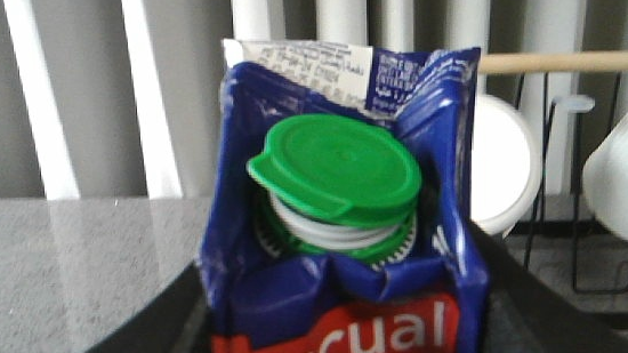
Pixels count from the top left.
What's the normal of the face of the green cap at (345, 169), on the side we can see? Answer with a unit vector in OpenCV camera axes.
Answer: [0.17, -0.77, -0.62]
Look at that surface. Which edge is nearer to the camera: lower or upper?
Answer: Lower
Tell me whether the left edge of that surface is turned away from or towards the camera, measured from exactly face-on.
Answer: Towards
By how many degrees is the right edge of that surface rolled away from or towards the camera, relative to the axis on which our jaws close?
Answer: Away by 9°
